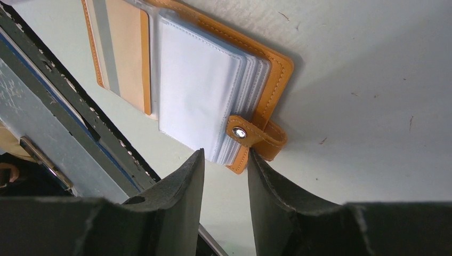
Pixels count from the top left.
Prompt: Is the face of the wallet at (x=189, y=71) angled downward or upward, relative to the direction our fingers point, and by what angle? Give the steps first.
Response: Normal (right, down, forward): [-0.55, 0.52, -0.66]
Fingers: [0.00, -0.78, 0.63]
Result: 13 degrees up.

